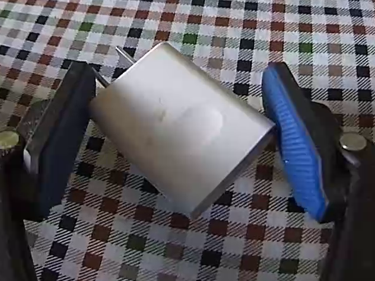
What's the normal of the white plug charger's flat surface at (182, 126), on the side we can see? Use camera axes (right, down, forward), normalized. (-0.15, -0.29, -0.95)
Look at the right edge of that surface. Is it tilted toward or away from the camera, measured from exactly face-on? toward
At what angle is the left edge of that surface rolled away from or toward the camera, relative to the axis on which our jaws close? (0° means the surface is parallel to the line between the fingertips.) 10° away
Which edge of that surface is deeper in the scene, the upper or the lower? upper
